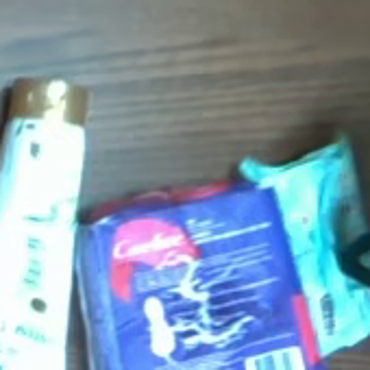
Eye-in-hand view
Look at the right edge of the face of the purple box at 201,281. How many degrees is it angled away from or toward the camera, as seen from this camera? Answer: 23° away
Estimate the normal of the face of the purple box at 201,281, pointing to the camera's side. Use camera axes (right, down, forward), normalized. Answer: x=0.37, y=-0.08, z=-0.93
